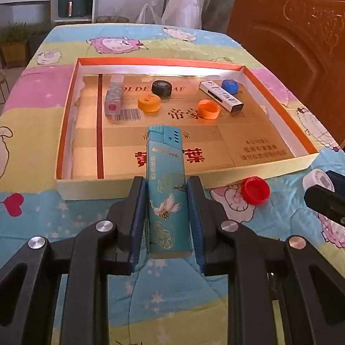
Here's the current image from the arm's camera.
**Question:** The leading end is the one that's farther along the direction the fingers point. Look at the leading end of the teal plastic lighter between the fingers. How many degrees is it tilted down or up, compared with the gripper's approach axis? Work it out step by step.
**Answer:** Ends: upper (162, 125); lower (170, 258)
Axis, lower to upper (right, down, forward): (-0.07, -0.90, 0.43)
Fingers: (-0.03, -0.46, 0.89)
Result: 37 deg up.

